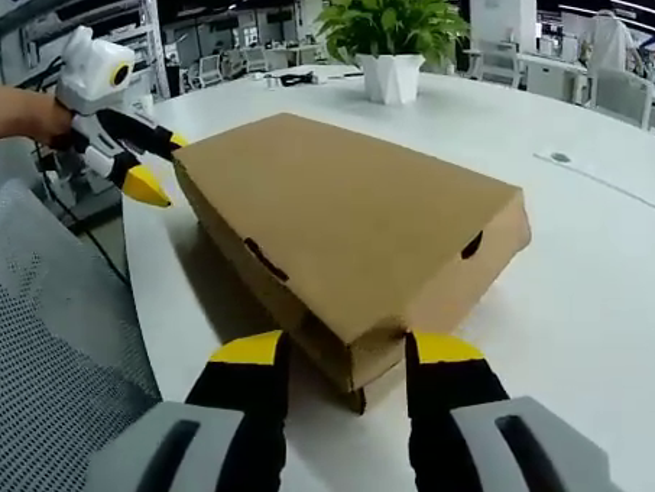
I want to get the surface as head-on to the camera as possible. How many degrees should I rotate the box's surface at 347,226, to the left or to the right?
Turn it to the right by 7 deg.

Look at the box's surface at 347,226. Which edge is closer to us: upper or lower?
The lower edge.

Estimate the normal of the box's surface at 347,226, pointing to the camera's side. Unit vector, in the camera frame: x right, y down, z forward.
x=-0.11, y=-0.75, z=-0.65

